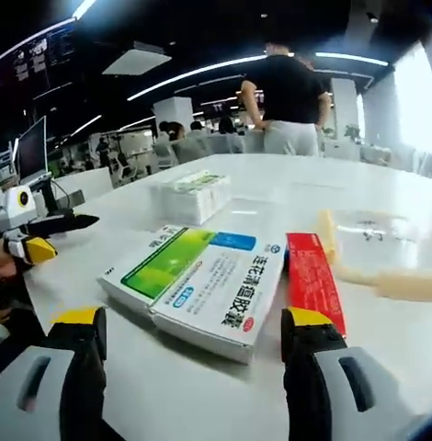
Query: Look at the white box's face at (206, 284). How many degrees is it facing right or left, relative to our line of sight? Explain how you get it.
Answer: Normal (right, down, forward): (-0.09, -0.89, -0.44)
Result: Left by 9°.
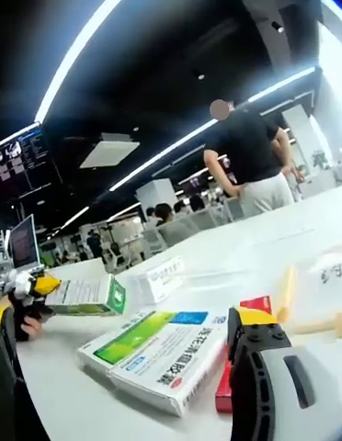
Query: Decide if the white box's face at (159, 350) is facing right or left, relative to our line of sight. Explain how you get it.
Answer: Normal (right, down, forward): (-0.34, -0.94, -0.02)
Result: Left.
